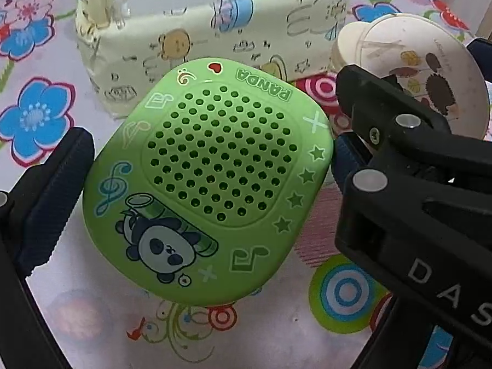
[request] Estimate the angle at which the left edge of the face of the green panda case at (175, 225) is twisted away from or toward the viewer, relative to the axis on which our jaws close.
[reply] 1 deg away from the viewer
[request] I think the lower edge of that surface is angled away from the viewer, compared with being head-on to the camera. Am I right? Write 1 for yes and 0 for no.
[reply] 0
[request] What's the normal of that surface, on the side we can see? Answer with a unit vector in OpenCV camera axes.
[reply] [0.08, -0.30, -0.95]
